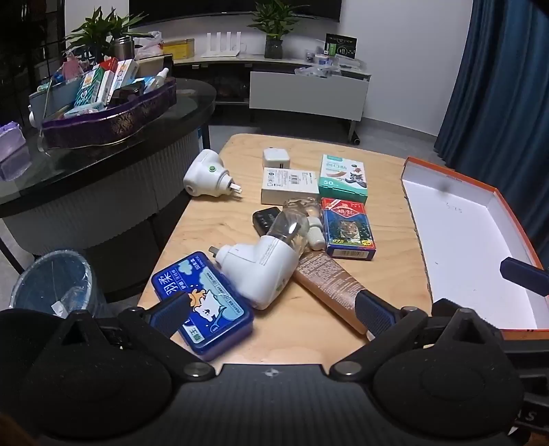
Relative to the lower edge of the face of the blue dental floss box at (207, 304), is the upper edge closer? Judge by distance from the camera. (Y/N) N
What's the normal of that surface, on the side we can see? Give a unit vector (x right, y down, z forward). x=0.07, y=-0.72, z=-0.70
